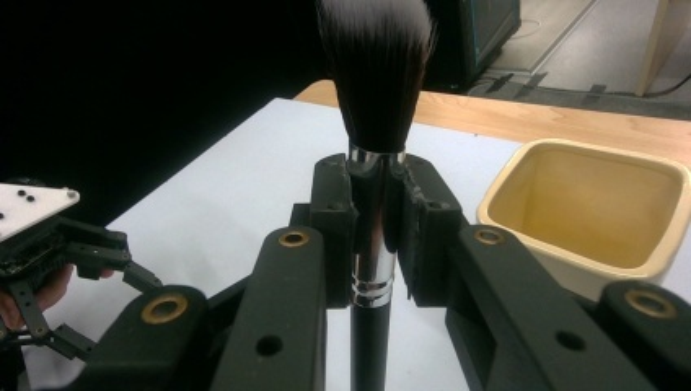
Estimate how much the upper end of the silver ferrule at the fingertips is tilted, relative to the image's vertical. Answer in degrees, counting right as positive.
-2
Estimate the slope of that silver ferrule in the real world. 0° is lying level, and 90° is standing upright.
61 degrees
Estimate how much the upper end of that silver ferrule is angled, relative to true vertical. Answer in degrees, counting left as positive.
-20
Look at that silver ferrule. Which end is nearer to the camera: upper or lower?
upper
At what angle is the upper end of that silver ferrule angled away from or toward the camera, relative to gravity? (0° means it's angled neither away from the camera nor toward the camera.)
away by 23 degrees
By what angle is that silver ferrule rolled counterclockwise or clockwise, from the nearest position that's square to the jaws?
counterclockwise by 4 degrees
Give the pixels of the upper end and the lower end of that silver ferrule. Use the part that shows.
(369, 143) and (375, 307)
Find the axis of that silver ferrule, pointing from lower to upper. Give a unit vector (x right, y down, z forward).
[-0.06, -0.95, -0.31]
